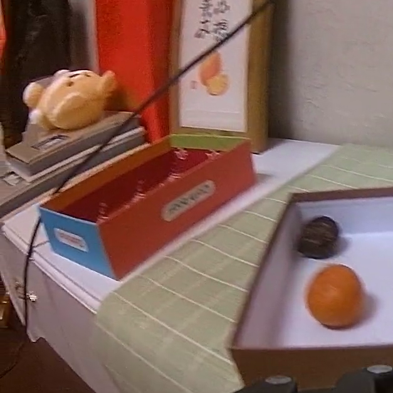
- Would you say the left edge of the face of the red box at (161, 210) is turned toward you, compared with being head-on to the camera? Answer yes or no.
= yes
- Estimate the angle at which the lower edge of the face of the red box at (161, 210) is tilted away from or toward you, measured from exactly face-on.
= 8 deg away
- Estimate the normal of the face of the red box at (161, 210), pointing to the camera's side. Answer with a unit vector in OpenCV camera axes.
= x=0.66, y=0.10, z=-0.74
